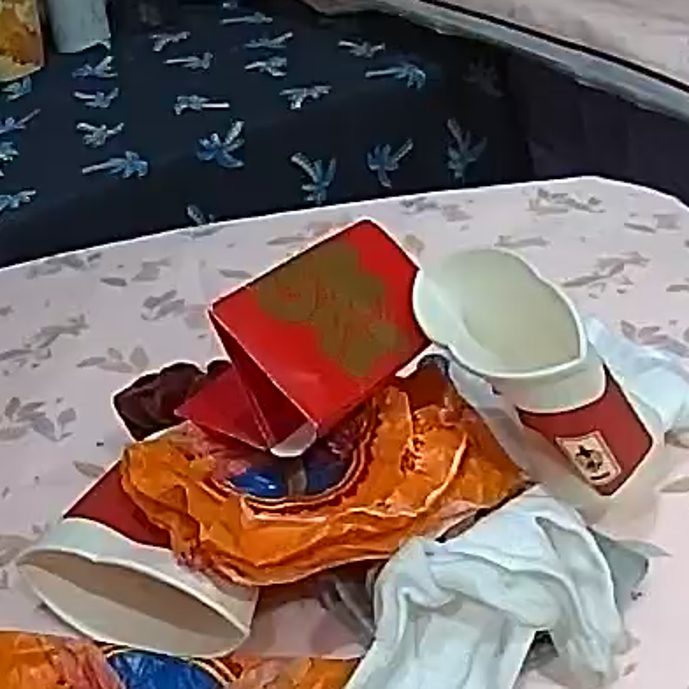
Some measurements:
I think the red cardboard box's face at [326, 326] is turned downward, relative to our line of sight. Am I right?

no

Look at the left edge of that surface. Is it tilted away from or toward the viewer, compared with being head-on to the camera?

toward

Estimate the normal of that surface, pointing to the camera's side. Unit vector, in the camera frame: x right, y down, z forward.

x=0.43, y=-0.57, z=-0.70

